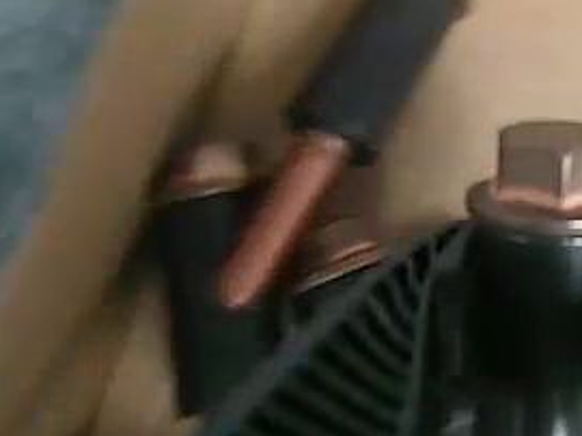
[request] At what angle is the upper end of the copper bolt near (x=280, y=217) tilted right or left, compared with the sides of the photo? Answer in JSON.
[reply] {"direction": "right", "degrees": 29}
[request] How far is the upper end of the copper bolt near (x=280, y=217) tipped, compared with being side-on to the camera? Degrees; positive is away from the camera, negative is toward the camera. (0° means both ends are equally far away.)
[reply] 4
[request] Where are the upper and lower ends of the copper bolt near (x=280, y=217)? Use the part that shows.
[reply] (x=328, y=132) and (x=230, y=306)
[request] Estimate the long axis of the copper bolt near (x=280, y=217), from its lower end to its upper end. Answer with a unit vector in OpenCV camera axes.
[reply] (0.46, -0.89, 0.07)
